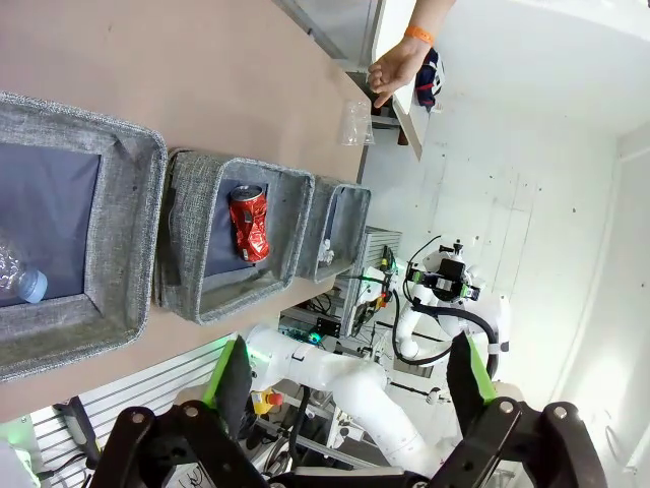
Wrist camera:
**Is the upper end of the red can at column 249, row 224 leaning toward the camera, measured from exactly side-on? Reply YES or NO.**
YES

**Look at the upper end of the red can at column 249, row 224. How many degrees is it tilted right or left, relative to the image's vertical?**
Left by 7 degrees

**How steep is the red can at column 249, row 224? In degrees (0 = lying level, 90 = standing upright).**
1 degree

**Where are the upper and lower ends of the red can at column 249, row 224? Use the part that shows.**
column 245, row 185 and column 254, row 262

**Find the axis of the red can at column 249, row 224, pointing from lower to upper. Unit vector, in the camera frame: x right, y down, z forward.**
(-0.01, -0.84, -0.54)

